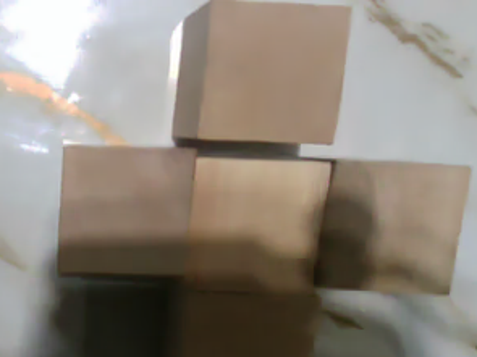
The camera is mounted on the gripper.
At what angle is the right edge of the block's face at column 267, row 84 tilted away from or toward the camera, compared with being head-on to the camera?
15 deg away

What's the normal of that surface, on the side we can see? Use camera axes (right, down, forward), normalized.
[0.22, 0.10, -0.97]

